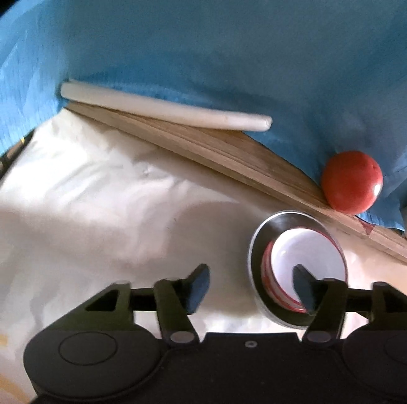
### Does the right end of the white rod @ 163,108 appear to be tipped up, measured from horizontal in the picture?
Nope

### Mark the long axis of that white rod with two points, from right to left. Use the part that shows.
267,135 and 59,94

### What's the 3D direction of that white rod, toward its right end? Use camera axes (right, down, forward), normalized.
[0.97, 0.18, 0.17]

